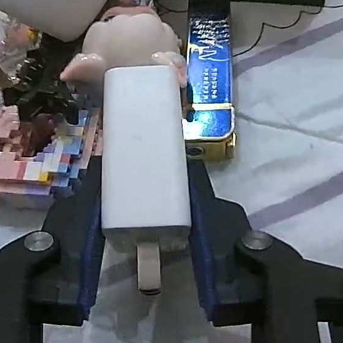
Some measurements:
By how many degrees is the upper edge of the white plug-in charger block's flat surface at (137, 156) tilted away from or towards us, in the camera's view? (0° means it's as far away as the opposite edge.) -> Away from us by 30 degrees
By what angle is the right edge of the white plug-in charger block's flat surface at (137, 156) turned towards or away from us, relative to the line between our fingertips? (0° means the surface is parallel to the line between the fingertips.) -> Towards us by 8 degrees
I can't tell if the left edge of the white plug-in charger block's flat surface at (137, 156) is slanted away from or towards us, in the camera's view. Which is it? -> Away from us
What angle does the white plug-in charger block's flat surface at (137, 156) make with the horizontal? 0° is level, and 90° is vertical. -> 6 degrees
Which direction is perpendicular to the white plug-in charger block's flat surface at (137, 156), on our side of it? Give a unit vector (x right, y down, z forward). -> [-0.07, -0.46, -0.88]
